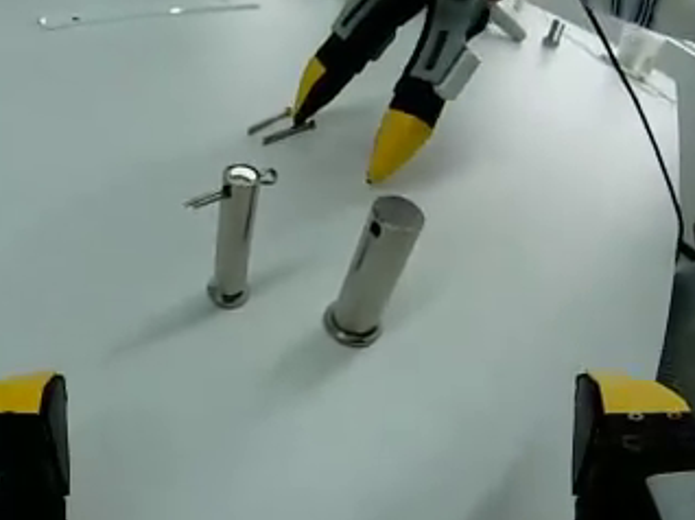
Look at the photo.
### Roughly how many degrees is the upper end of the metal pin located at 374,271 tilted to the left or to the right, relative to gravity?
1° left.

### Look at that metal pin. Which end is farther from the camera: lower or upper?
Lower.

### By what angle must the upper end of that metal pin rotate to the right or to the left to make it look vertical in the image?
Turn it 22° left.

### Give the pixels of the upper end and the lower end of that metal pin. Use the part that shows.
403,197 and 343,343

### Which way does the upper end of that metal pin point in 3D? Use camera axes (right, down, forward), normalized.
x=0.24, y=-0.70, z=-0.68

